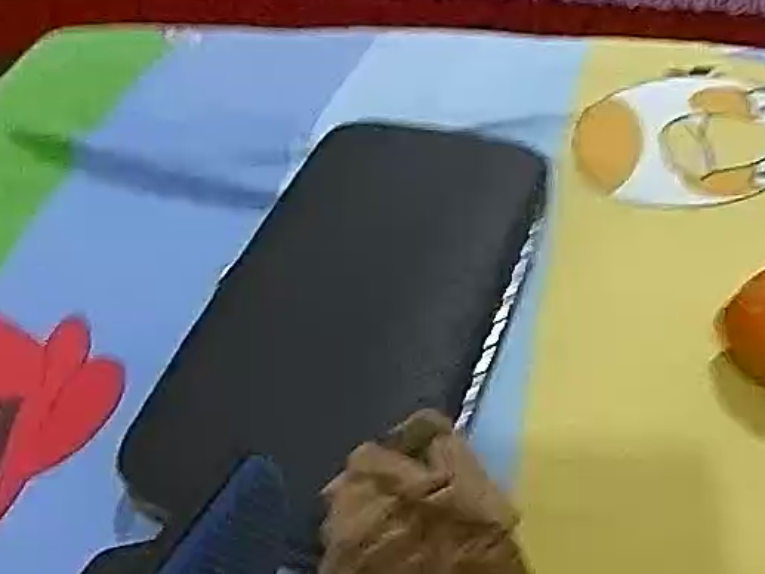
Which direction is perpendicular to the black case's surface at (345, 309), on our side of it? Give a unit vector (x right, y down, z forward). (-0.10, -0.69, -0.72)
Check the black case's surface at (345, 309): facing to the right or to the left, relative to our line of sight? to the left
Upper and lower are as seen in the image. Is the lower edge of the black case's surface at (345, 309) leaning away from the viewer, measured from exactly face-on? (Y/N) N
